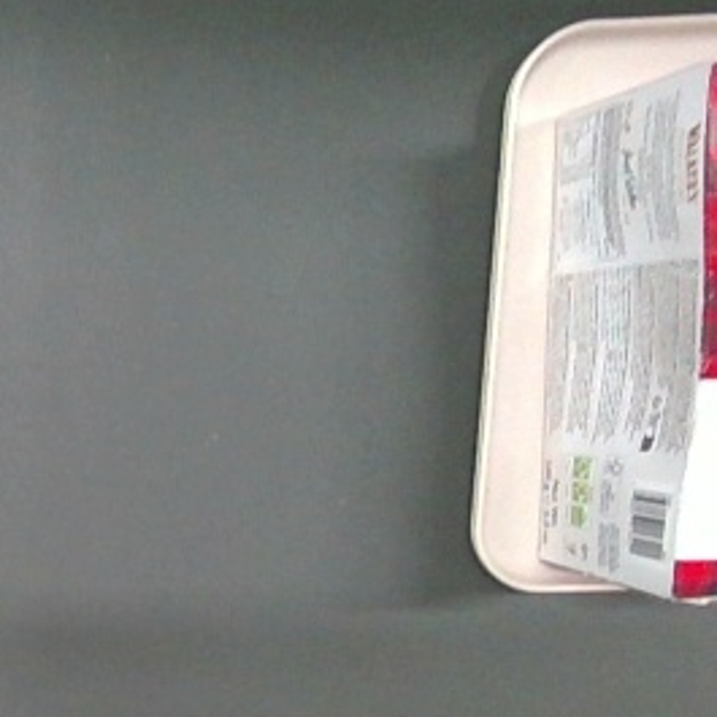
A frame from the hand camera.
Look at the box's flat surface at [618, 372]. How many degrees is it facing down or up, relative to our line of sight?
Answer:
0°.
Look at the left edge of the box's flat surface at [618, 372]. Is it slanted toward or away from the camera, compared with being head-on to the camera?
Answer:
Away.
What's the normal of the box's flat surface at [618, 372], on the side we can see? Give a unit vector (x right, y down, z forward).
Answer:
x=-0.93, y=0.01, z=-0.38
